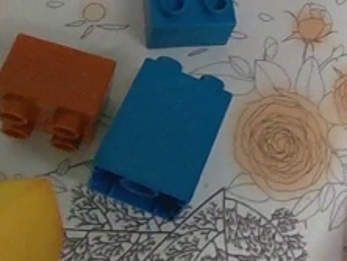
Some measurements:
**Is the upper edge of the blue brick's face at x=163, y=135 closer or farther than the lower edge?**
farther

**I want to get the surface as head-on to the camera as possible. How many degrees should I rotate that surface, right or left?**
turn it 7 deg left

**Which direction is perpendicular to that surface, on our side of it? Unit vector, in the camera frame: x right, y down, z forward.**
x=0.13, y=-0.31, z=-0.94

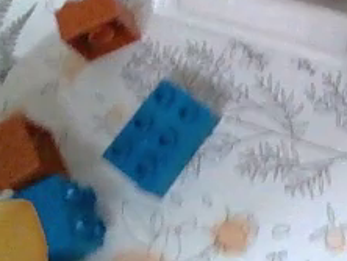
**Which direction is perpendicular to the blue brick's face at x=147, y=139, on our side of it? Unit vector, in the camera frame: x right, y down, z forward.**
x=-0.33, y=-0.27, z=-0.90

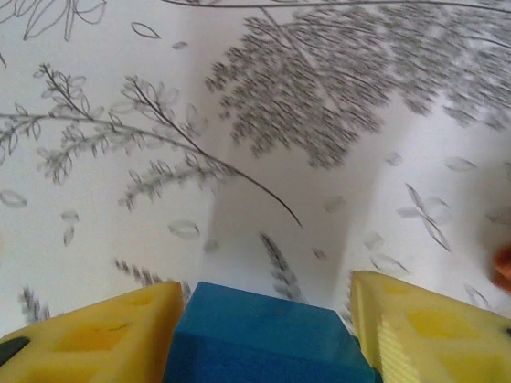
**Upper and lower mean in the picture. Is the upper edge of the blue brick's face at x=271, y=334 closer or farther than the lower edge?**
farther

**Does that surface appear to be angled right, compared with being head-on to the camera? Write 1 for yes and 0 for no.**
1

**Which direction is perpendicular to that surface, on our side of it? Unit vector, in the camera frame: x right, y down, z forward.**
x=0.18, y=-0.98, z=-0.06

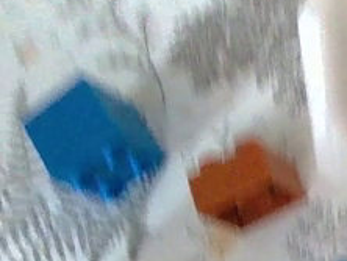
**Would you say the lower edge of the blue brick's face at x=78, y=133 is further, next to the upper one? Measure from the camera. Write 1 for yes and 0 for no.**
0

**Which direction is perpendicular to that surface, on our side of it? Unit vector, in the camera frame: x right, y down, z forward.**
x=-0.54, y=-0.33, z=-0.77

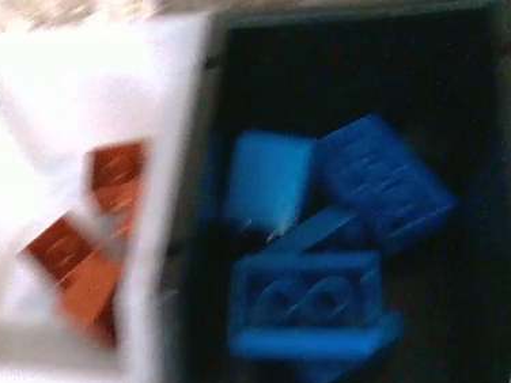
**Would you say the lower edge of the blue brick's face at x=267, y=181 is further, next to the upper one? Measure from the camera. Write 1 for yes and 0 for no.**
0

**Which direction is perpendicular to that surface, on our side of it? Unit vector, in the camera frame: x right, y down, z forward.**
x=-0.15, y=-0.52, z=-0.84

